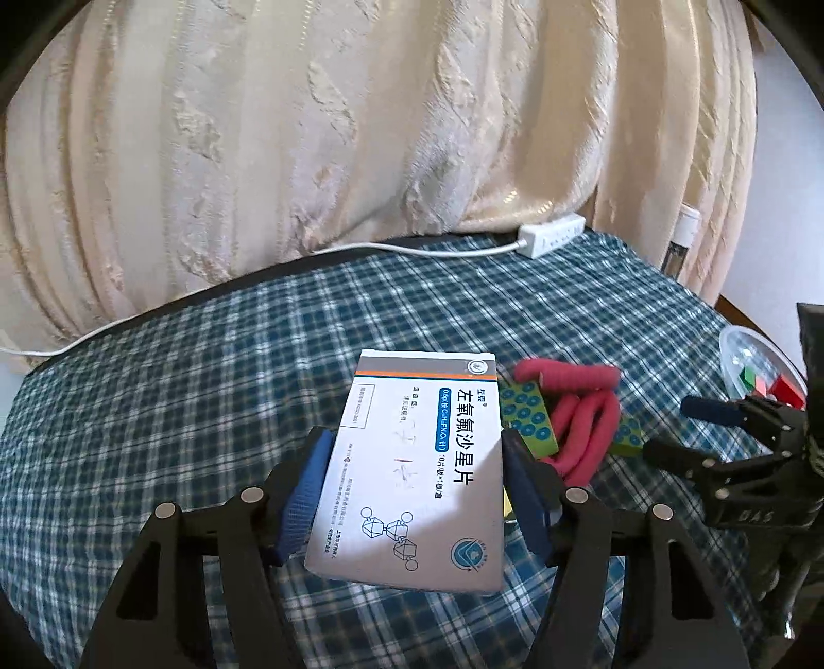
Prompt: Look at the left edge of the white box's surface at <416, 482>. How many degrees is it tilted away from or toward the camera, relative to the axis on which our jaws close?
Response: Away by 4°.

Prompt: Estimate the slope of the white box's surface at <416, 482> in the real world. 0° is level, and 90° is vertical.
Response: 3°.

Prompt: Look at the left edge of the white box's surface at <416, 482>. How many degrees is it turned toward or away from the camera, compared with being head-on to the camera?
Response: Away by 3°.

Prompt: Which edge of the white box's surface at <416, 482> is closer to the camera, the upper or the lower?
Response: Lower.

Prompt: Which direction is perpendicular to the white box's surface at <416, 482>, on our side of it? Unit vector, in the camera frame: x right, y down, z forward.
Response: x=-0.06, y=-0.75, z=-0.65

